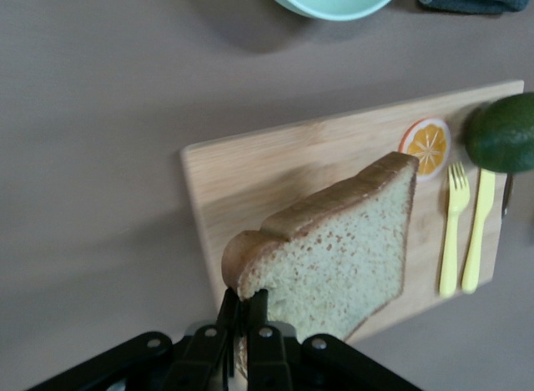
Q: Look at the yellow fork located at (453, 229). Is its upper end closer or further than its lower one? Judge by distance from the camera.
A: closer
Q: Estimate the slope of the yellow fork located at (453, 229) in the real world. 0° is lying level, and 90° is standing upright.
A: 4 degrees
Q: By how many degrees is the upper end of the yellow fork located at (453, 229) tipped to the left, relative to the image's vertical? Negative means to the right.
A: -7
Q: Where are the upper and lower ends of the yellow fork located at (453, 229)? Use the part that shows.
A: (460, 162) and (445, 297)
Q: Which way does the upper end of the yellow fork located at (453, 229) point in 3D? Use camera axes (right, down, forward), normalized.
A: x=-0.15, y=-0.89, z=-0.43
